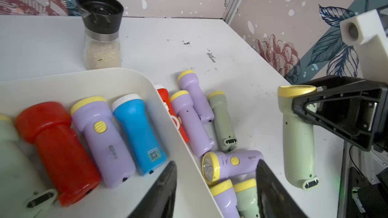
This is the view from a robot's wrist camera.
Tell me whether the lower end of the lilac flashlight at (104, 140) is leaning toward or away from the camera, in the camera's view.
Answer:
toward the camera
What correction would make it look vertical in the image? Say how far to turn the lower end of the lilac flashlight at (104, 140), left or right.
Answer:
turn it left by 24 degrees
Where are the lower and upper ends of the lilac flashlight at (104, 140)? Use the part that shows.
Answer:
(122, 182) and (85, 98)
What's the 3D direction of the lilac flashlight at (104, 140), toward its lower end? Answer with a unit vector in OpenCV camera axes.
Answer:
x=0.57, y=0.78, z=-0.23
